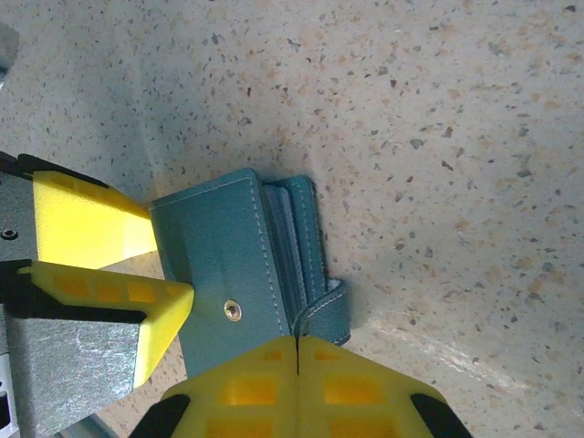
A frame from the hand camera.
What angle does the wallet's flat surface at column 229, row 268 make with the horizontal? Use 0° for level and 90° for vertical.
2°
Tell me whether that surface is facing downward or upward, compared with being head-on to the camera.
Downward
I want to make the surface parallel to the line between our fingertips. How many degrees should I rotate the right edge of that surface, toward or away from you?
Turn it 33° away from me
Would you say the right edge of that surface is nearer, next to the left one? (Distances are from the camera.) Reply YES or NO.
YES
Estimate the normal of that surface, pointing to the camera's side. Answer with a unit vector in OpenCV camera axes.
x=-0.55, y=0.10, z=-0.83
